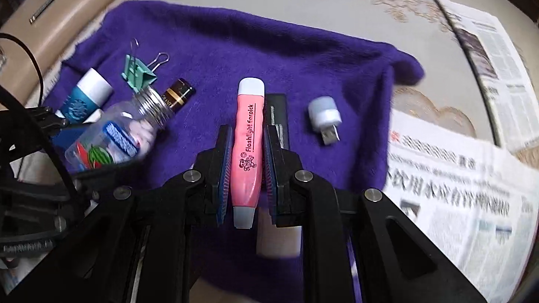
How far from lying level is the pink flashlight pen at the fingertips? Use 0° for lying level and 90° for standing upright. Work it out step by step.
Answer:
Ends: lower (242, 228); upper (251, 77)
Axis, upper to lower (right, down, forward): x=-0.02, y=0.97, z=-0.25
Up: x=0.00, y=-0.30, z=-0.95
Result: 3 deg.
